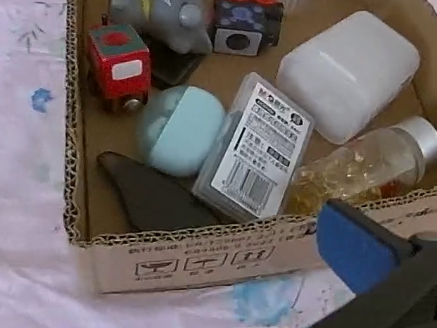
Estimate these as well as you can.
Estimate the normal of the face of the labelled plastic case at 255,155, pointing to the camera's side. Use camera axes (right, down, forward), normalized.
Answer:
x=0.52, y=-0.26, z=-0.81
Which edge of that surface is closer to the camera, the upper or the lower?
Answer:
The lower edge.
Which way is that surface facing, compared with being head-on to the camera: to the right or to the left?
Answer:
To the right.
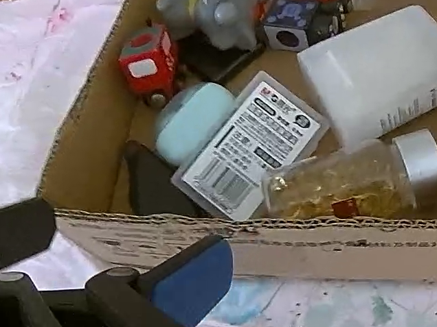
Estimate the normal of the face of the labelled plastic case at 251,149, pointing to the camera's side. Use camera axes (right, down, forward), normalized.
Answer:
x=-0.04, y=-0.20, z=-0.98
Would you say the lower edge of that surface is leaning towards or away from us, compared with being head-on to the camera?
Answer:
Towards us.
